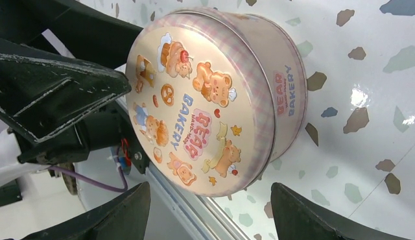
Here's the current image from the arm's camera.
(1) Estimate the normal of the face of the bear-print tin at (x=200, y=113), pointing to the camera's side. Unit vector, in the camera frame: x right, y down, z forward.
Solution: (-0.60, 0.31, -0.74)
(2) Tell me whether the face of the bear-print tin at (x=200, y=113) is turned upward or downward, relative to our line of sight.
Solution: down
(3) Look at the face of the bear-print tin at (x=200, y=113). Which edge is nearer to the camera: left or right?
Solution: right
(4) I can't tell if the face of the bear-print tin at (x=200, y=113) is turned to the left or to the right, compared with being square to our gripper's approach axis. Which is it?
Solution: left
